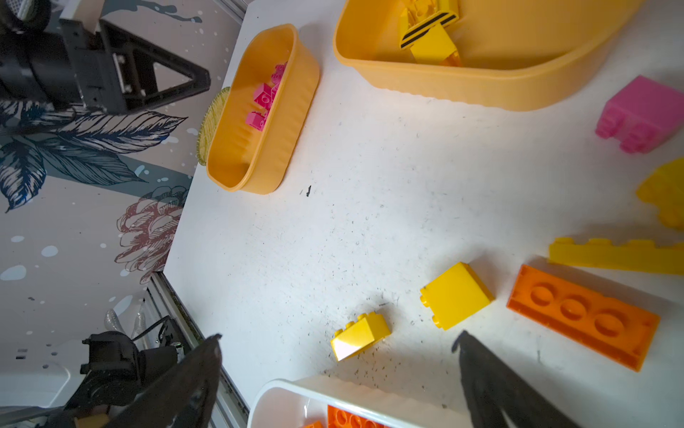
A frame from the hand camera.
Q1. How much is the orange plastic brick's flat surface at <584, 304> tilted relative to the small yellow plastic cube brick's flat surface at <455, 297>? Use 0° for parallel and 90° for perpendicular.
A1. 5 degrees.

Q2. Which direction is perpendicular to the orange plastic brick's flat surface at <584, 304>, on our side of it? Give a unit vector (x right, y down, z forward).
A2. [-0.66, -0.19, -0.72]

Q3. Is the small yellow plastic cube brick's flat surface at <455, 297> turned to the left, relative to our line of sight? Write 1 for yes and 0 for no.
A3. 1

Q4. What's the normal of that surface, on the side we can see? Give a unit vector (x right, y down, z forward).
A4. [-0.59, -0.19, -0.78]

